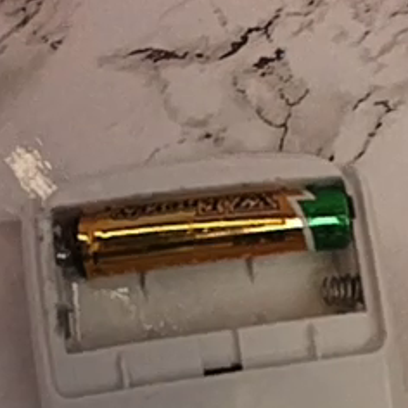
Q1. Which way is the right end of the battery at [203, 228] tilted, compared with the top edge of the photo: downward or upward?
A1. Up.

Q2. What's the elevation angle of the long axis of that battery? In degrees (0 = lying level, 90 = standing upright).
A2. 1°.

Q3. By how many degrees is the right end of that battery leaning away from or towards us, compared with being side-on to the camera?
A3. 6° away.

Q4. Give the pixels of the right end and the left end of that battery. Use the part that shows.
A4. [353, 210] and [55, 254]

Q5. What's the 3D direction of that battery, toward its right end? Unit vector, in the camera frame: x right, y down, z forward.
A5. (0.99, -0.13, 0.11)

